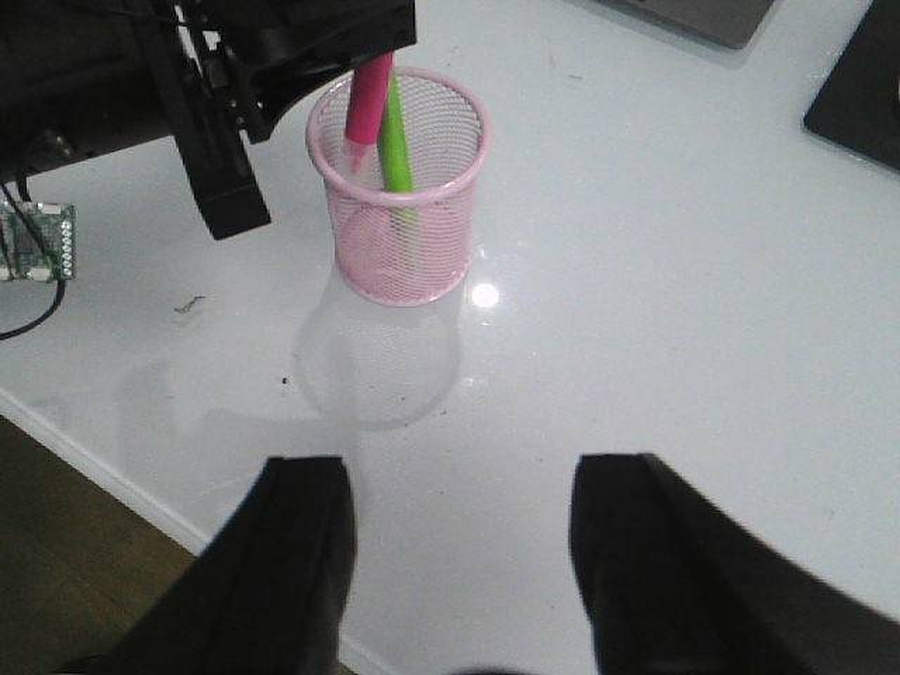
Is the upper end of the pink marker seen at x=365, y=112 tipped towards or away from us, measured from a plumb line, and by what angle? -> 9 degrees towards
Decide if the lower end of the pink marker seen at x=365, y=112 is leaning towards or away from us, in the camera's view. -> Away
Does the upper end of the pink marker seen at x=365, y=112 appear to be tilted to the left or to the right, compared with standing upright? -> Right
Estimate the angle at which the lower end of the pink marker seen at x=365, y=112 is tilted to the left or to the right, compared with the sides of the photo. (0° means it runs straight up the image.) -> 12 degrees left
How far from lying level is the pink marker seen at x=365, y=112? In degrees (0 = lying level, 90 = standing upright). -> 75 degrees
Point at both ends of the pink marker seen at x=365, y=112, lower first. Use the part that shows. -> x=351, y=173 and x=379, y=48
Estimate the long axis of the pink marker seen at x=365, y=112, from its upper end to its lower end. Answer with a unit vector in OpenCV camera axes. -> [-0.25, 0.35, 0.90]
